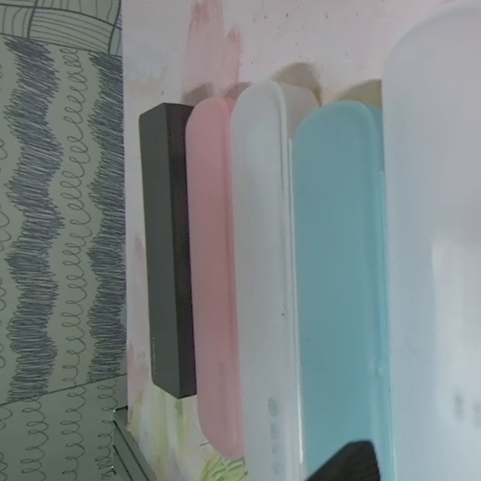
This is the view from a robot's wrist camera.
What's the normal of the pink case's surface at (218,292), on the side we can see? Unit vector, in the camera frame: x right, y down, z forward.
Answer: x=-0.94, y=0.05, z=-0.35
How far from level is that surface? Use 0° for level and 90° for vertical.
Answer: 2°
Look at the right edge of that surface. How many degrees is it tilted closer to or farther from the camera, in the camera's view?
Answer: Closer to the camera by 72°
